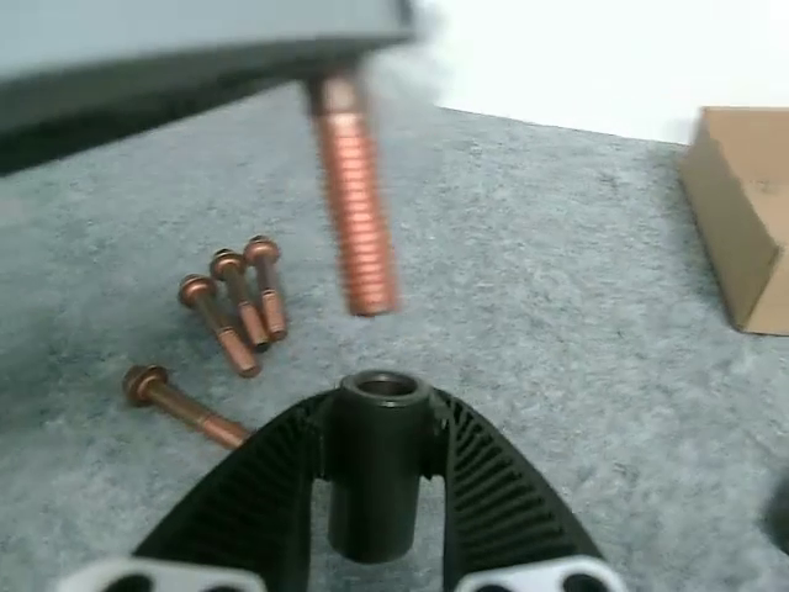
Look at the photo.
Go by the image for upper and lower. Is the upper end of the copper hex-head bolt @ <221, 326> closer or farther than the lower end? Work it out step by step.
Ends: upper <187, 276>; lower <254, 376>
Axis, lower to upper (right, down, forward): [-0.58, -0.57, 0.58]
Result: Farther

